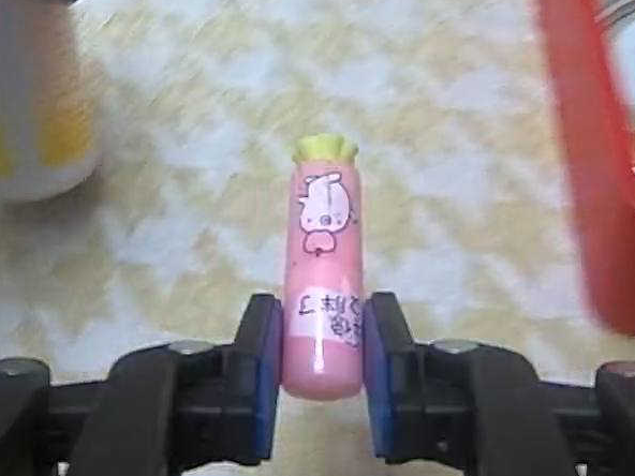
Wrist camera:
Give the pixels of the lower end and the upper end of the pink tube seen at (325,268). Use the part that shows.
(321,400) and (328,136)
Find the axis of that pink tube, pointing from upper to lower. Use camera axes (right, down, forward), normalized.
x=-0.03, y=0.87, z=-0.49
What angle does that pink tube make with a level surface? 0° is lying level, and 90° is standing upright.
6 degrees
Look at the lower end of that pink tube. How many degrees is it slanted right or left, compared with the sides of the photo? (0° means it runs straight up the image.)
2 degrees left
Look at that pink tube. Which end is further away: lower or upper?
the upper end
